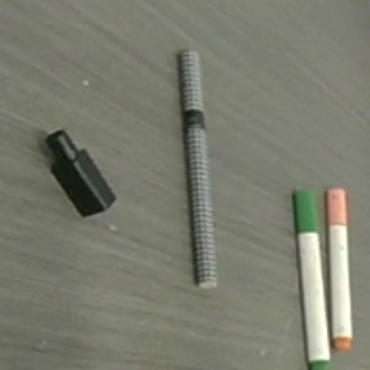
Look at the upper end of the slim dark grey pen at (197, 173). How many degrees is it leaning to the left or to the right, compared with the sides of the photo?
Left by 5°
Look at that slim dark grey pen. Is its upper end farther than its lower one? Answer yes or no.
Yes
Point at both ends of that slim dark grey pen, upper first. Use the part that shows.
(188, 51) and (206, 287)
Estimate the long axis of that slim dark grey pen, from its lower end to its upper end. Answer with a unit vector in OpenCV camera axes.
(-0.03, -0.91, 0.42)
